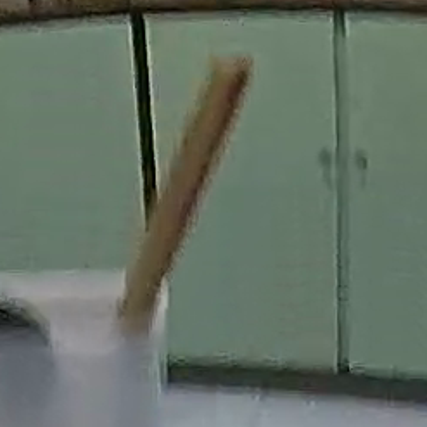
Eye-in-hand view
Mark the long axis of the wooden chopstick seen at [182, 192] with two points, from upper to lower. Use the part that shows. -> [239, 55] and [125, 330]
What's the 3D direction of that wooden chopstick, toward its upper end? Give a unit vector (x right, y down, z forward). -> [0.36, -0.82, -0.45]
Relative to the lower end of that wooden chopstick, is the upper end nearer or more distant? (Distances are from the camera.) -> Nearer.
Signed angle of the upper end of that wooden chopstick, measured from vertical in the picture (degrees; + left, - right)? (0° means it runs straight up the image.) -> -23
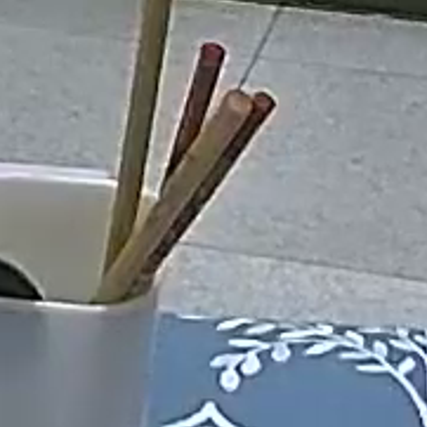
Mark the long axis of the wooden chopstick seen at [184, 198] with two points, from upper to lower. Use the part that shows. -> [261, 88] and [105, 306]
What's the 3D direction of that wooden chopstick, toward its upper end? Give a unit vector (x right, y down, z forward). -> [0.39, -0.52, -0.76]
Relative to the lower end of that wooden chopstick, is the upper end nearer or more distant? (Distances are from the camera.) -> Nearer.
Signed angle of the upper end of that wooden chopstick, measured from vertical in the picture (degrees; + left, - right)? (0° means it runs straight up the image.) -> -36
